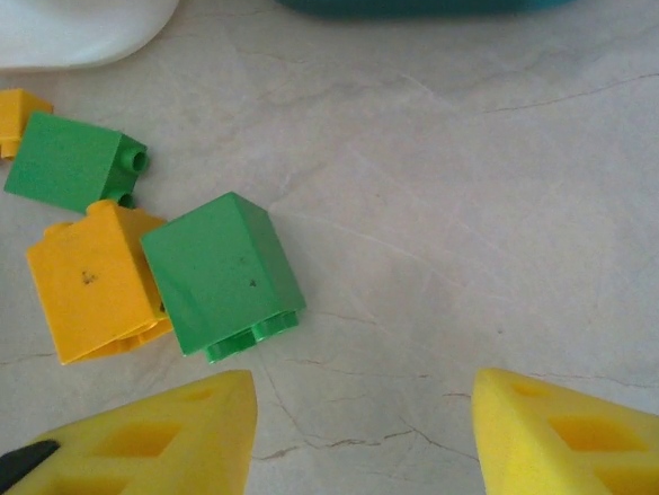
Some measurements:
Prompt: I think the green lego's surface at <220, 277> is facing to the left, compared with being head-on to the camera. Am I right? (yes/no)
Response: Yes

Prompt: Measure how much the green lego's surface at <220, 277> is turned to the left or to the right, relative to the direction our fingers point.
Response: To the left by 6 degrees

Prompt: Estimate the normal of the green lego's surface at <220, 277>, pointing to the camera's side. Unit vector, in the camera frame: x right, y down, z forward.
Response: [-0.16, -0.10, -0.98]

